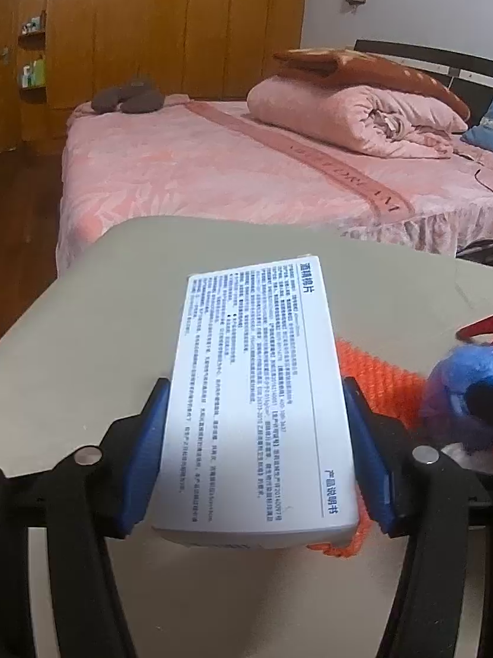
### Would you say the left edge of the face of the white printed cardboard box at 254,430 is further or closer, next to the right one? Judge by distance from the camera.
further

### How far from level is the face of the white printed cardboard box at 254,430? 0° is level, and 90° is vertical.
15°

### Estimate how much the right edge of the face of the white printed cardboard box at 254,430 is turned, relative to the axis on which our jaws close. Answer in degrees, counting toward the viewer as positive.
9

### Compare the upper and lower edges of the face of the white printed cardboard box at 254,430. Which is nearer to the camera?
lower

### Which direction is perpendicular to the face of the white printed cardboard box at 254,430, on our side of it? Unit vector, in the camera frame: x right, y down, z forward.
(-0.17, -0.64, -0.75)

